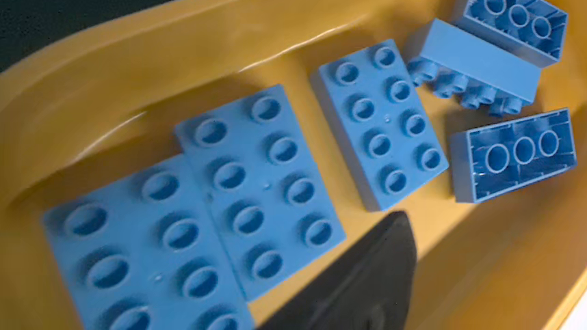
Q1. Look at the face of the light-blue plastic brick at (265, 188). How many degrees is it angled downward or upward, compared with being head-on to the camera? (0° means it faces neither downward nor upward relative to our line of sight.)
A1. Upward by 1°

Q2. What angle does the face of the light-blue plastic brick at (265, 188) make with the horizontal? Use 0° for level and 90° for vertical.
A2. 3°

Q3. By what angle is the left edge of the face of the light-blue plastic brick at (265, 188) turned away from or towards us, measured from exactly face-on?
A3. Towards us by 6°

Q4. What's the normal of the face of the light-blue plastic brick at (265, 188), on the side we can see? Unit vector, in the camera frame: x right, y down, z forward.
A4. x=0.14, y=-0.05, z=-0.99

